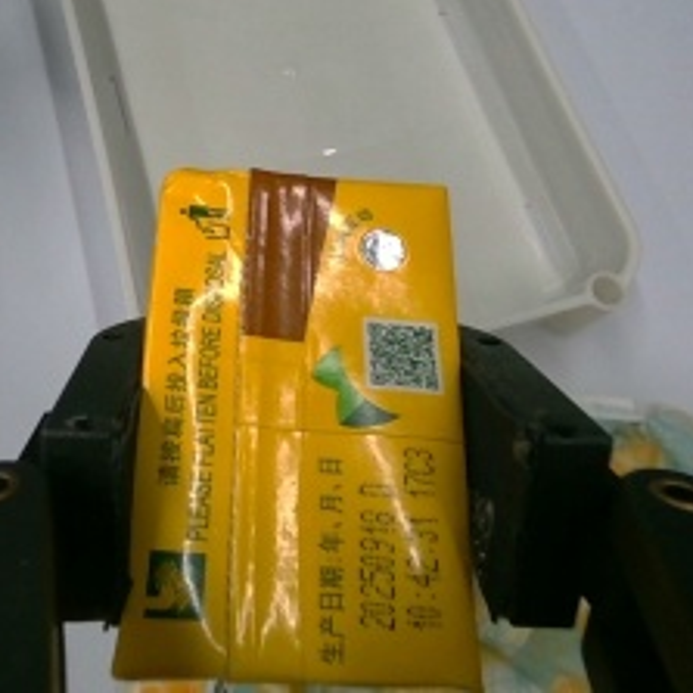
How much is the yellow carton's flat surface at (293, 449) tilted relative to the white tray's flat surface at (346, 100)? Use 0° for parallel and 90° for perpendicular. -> 1 degree.
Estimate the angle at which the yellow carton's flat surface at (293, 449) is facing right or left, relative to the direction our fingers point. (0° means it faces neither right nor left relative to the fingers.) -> 0 degrees.
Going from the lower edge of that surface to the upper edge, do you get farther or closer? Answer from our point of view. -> Farther.
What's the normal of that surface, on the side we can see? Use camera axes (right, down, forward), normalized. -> (0.17, -0.31, -0.93)
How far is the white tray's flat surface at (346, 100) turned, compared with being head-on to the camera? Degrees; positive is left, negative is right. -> -11
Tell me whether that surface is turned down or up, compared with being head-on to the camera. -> Up.
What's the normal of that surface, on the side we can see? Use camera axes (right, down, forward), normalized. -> (0.17, -0.29, -0.94)
